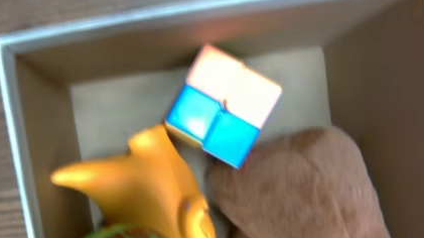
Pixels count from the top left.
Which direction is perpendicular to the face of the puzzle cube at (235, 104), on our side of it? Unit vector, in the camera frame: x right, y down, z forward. x=0.18, y=-0.13, z=-0.98
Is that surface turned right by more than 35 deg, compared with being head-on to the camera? No.
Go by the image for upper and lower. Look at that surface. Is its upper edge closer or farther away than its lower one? Farther away.
